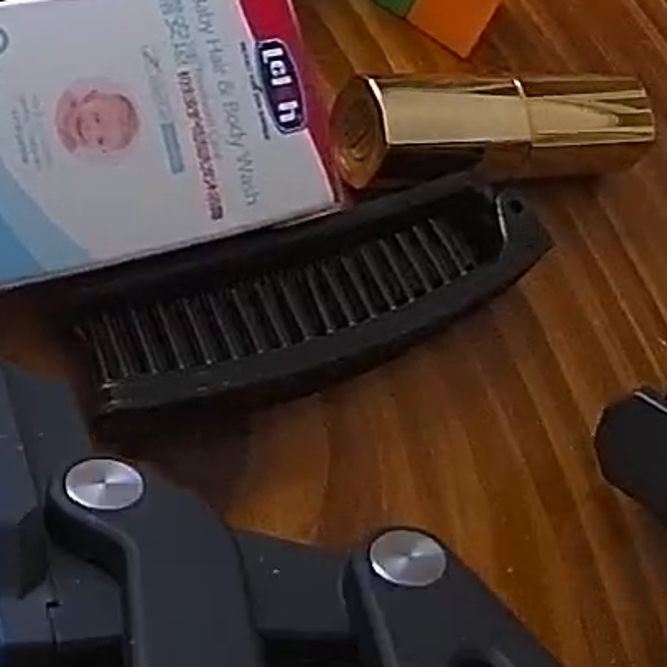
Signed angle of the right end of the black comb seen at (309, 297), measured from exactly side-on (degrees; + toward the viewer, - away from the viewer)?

-35

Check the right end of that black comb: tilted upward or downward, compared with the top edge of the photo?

Up.

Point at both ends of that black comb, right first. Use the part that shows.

(540, 209) and (69, 369)

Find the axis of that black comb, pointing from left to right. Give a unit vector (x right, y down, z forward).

(0.79, -0.26, 0.55)

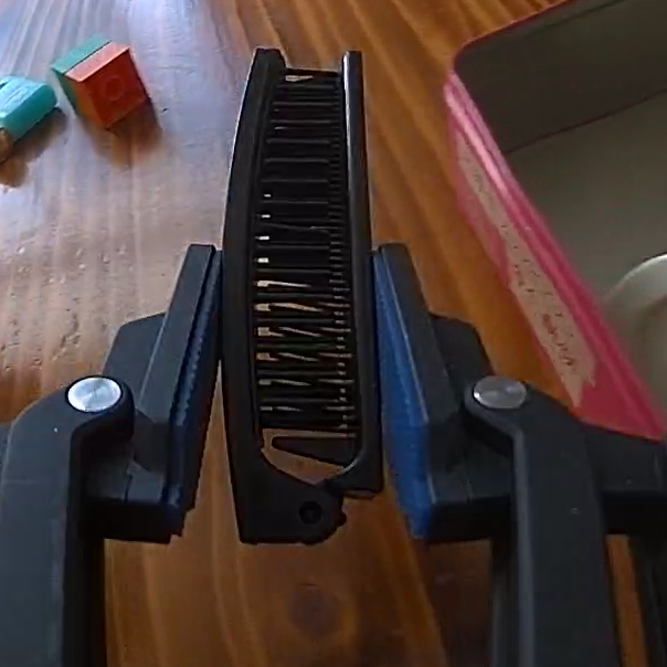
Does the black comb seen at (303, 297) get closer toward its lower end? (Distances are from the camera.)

Yep.

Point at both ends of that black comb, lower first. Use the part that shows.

(306, 543) and (300, 49)

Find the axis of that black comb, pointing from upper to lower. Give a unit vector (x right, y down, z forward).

(0.03, 0.94, -0.33)

